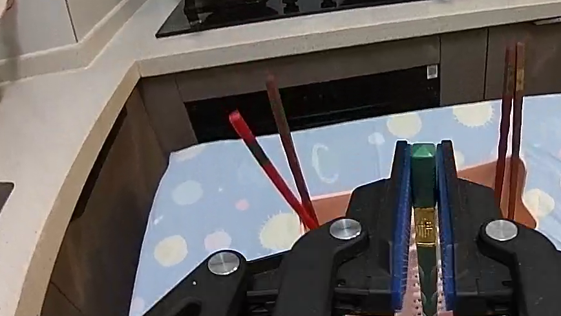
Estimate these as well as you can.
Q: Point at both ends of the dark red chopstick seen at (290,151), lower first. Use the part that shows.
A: (315,226) and (268,74)
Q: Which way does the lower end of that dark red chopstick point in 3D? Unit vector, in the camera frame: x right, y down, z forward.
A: x=0.28, y=0.92, z=0.28
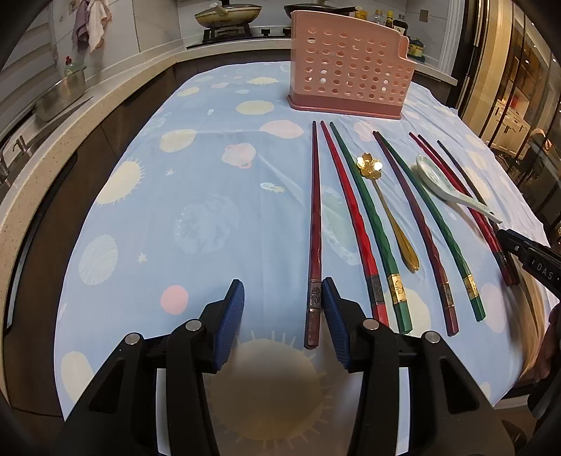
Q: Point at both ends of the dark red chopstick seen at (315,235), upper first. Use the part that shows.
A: (313,121) and (311,349)
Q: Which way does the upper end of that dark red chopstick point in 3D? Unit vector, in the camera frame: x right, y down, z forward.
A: x=0.10, y=-0.81, z=0.58
